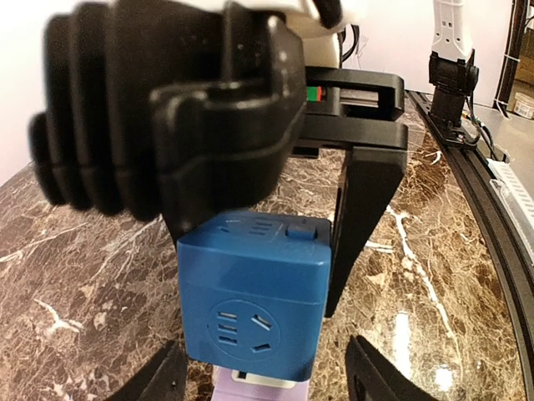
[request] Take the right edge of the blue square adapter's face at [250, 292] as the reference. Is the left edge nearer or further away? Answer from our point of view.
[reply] further away
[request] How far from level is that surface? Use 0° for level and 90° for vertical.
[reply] 62 deg
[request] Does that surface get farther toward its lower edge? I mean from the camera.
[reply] yes
